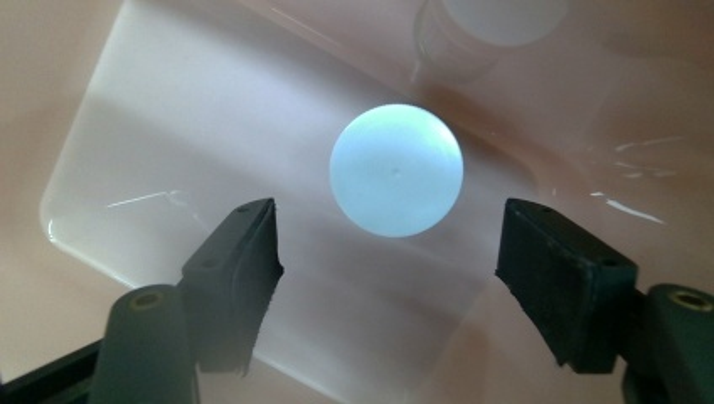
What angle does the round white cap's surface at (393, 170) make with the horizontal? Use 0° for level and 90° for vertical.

3 deg

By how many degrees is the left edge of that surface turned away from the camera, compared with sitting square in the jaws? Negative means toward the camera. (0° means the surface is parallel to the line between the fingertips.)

4

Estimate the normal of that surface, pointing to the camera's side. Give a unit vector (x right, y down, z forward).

[-0.06, 0.12, -0.99]

